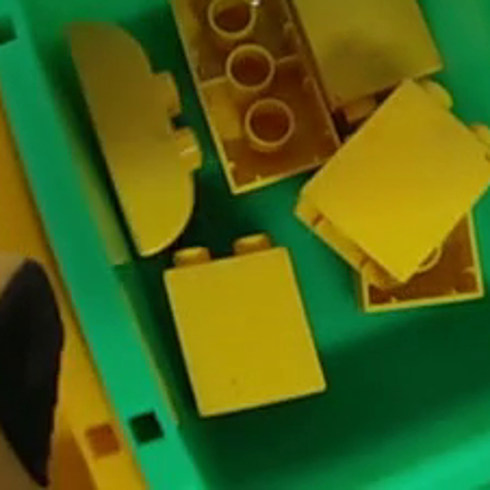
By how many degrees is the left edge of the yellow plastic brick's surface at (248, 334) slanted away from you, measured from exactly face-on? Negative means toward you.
-1

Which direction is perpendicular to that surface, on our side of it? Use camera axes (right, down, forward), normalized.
[0.01, -0.09, -1.00]

